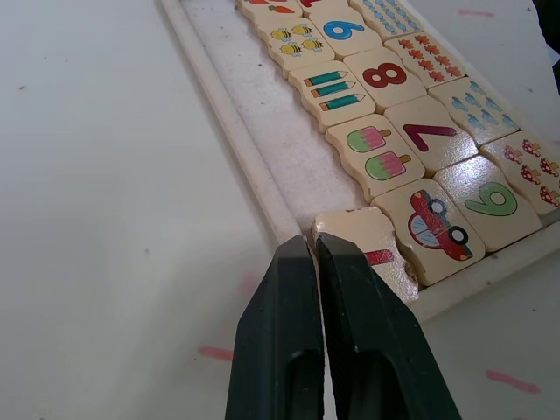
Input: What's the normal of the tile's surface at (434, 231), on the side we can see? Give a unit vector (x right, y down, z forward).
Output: (0.08, -0.47, -0.88)
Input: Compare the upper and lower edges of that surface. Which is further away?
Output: the upper edge
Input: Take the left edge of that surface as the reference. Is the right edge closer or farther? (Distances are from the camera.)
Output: farther
